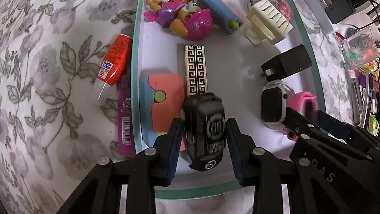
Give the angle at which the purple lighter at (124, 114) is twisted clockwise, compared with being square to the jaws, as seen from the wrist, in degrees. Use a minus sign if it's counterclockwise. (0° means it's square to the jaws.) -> -5
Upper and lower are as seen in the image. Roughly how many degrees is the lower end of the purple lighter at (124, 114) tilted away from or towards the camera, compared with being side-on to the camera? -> 3 deg towards the camera.
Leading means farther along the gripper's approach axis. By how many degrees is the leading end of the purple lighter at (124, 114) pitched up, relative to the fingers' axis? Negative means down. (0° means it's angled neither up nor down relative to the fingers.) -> 61
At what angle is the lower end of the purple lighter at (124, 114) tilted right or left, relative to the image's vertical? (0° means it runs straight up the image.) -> 2 deg right.
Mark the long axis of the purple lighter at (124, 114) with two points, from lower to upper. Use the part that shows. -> (127, 156) and (125, 72)
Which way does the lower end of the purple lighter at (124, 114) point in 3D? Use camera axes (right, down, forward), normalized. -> [0.07, 0.99, -0.09]
